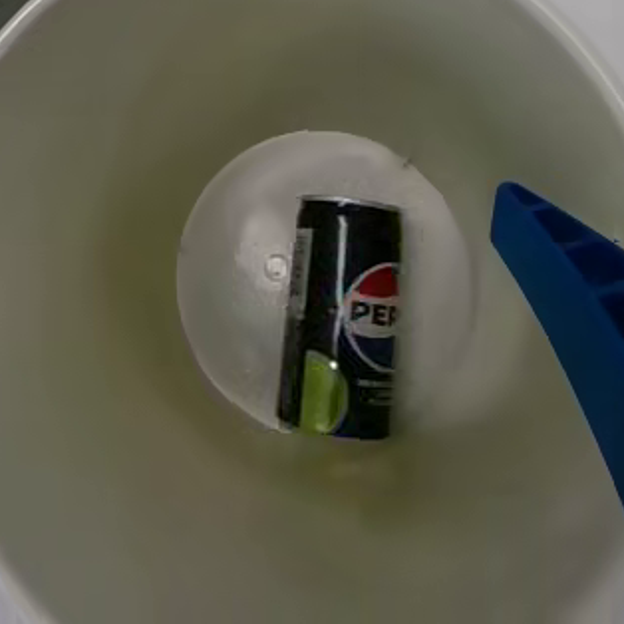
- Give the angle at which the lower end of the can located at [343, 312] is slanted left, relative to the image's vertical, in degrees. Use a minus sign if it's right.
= 3
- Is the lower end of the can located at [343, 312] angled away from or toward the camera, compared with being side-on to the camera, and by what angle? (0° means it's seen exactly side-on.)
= Away from the camera by 4 degrees
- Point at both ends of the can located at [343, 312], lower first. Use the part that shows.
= [335, 437] and [349, 198]
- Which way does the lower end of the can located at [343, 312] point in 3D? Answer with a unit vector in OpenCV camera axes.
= (-0.10, 0.99, 0.07)
